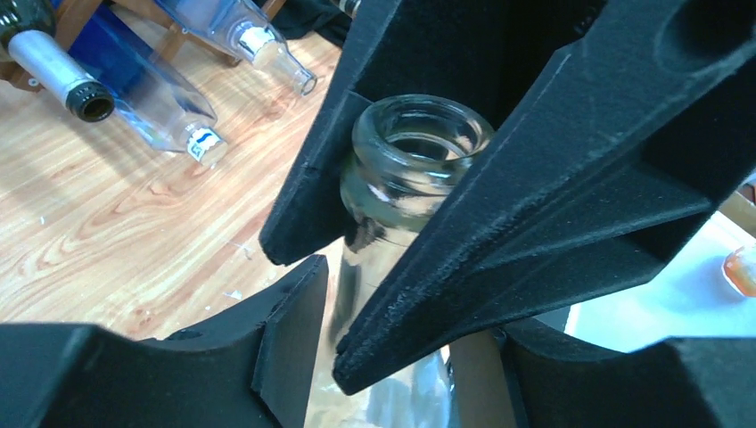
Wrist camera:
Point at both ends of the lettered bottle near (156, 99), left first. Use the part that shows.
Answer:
(76, 23) and (218, 160)
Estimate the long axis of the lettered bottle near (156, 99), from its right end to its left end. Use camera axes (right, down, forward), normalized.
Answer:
(-0.72, -0.69, 0.01)
